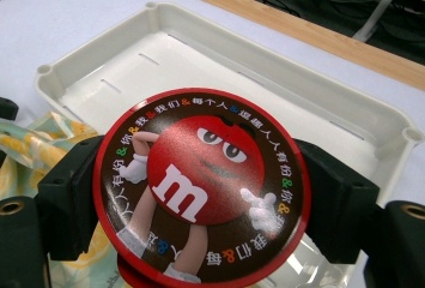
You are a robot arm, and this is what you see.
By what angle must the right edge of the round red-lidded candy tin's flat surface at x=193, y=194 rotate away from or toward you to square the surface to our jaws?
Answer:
0°
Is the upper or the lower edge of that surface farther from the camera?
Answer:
Upper
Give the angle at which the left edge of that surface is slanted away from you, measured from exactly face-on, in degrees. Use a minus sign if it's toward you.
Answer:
-6
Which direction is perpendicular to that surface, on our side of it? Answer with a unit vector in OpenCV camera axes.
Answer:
x=0.16, y=-0.45, z=-0.88
